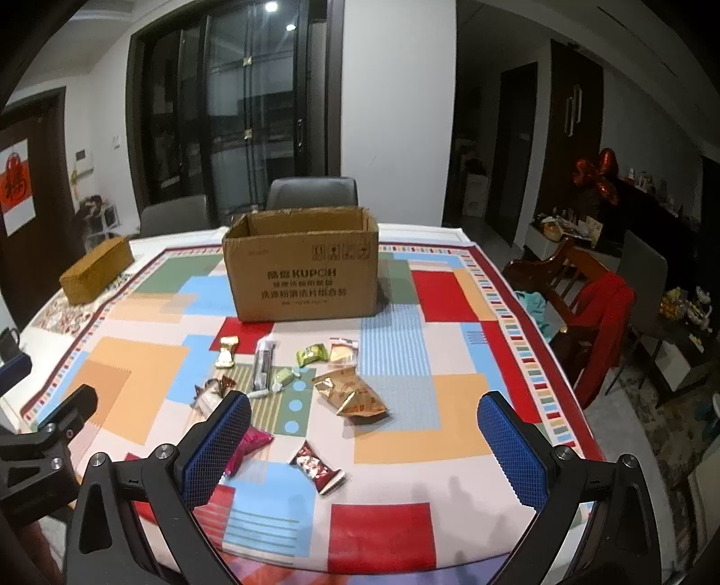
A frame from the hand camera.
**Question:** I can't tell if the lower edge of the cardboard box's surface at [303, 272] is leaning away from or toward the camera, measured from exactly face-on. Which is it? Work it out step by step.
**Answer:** Normal (right, down, forward): (0.09, 0.53, -0.84)
Result: Away from the camera.

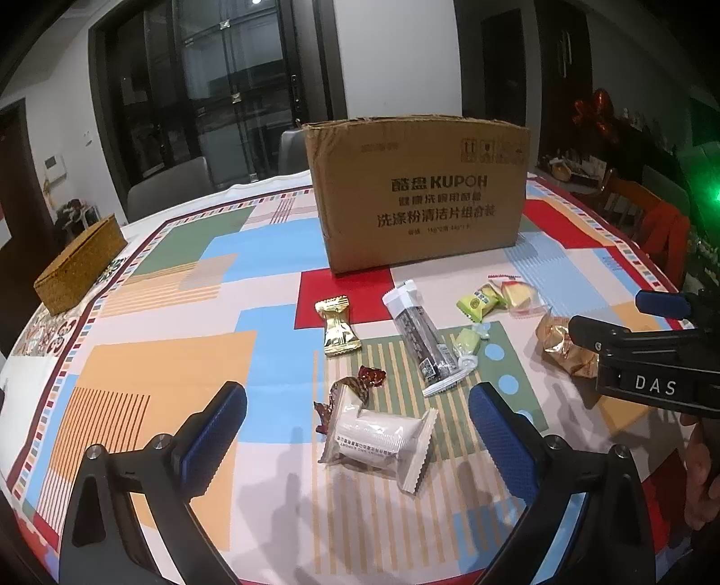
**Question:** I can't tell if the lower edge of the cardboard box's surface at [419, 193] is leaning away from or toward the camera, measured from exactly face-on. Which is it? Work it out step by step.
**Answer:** Normal (right, down, forward): (0.18, 0.61, -0.77)
Result: Away from the camera.

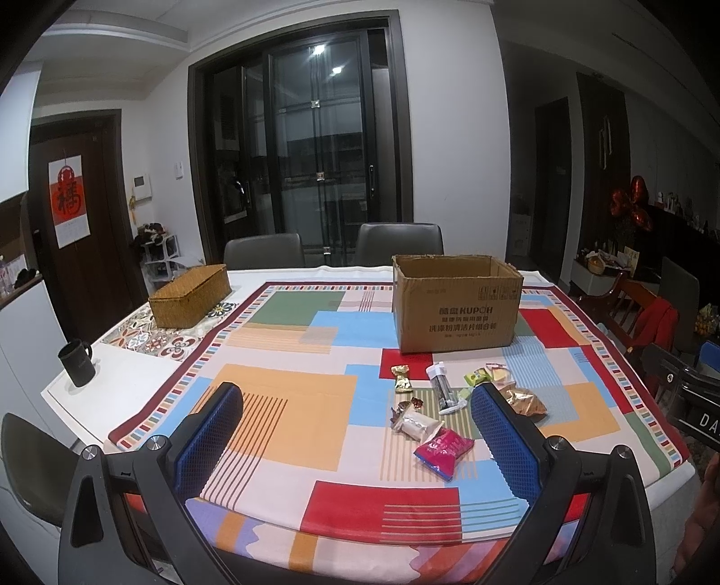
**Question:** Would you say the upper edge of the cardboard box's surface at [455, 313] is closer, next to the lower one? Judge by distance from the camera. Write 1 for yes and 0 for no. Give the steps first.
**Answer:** Normal (right, down, forward): (-0.03, 0.40, -0.92)
Result: 1

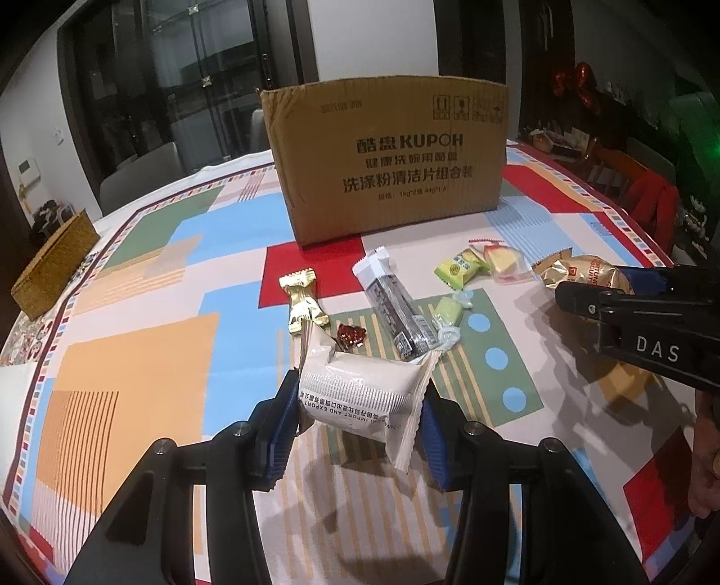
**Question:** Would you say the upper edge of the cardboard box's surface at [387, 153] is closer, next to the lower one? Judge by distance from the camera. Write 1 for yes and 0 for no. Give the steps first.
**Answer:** Normal (right, down, forward): (0.26, 0.66, -0.71)
Result: 1

